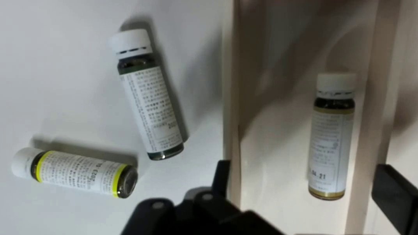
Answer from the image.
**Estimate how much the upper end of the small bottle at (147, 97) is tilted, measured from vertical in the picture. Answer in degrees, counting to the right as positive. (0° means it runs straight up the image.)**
-18

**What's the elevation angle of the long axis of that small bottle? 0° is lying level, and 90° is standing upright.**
1°

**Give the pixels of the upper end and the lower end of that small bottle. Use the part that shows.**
(126, 30) and (167, 158)

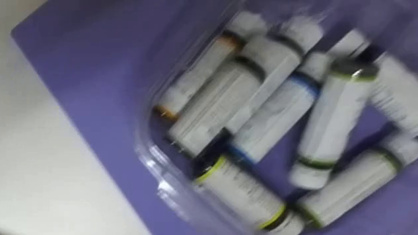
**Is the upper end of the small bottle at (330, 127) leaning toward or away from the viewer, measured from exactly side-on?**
toward

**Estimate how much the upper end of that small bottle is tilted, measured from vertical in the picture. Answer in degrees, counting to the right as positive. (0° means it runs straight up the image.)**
22

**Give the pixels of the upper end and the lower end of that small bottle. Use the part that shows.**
(357, 59) and (306, 189)

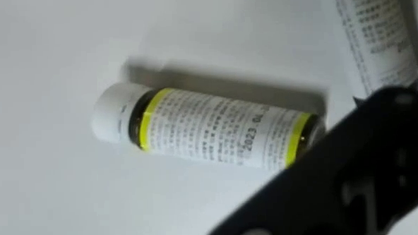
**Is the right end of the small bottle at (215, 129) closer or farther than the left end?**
closer

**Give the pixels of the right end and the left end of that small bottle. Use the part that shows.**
(320, 148) and (94, 106)

